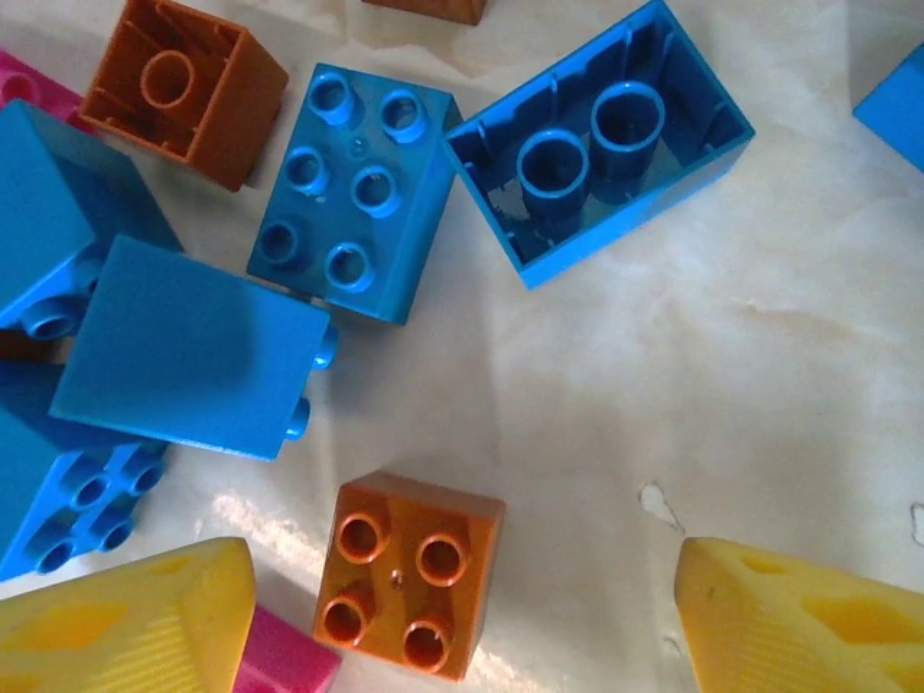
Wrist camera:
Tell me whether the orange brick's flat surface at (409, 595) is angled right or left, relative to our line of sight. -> Left
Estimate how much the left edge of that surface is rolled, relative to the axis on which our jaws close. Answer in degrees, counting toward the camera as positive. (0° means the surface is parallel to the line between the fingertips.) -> -12
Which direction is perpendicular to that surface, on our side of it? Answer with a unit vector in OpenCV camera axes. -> [-0.21, -0.06, -0.98]
